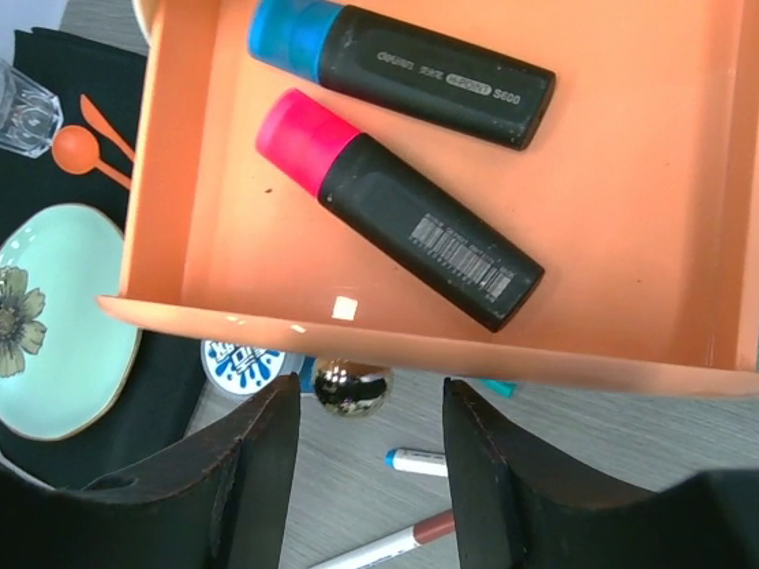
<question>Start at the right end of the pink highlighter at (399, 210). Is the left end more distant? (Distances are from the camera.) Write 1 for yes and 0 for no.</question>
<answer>1</answer>
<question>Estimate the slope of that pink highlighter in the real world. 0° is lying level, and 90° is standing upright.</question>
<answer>4 deg</answer>
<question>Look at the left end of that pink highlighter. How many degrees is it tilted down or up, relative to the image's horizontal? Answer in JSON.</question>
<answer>{"direction": "up", "degrees": 38}</answer>
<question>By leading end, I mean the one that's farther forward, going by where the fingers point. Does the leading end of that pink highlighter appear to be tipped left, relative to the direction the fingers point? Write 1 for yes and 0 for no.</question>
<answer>1</answer>
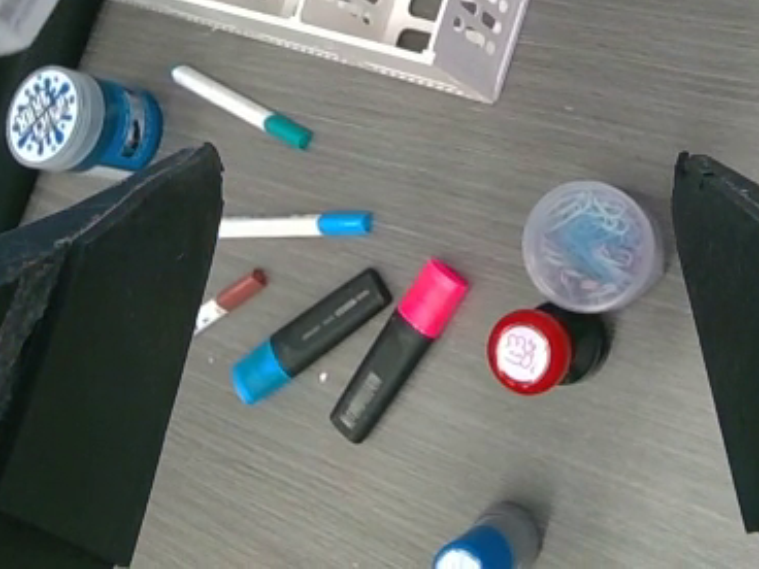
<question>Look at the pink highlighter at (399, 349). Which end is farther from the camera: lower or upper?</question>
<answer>The lower end</answer>
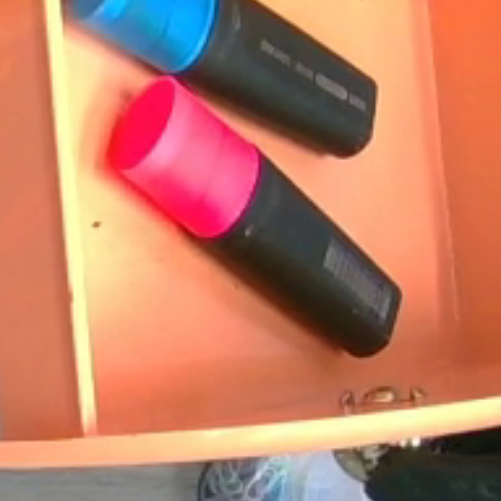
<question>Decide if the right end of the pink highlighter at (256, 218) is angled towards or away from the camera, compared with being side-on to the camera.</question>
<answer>Away</answer>
